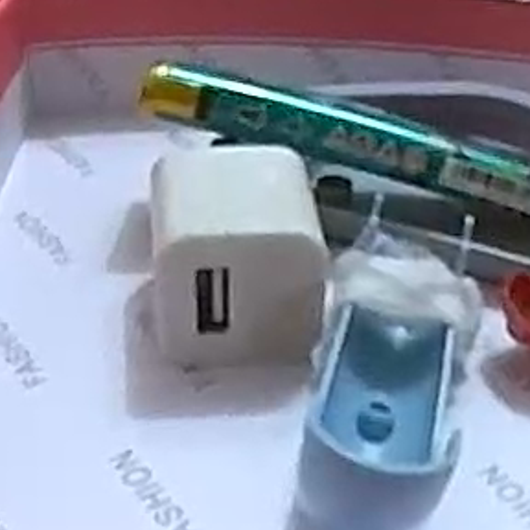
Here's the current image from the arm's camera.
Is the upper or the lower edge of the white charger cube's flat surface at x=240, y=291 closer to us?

The upper edge.

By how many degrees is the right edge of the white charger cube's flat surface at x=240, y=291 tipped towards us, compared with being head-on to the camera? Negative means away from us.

-2

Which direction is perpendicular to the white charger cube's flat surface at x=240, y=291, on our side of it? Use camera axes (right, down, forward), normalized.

x=0.04, y=0.48, z=-0.88

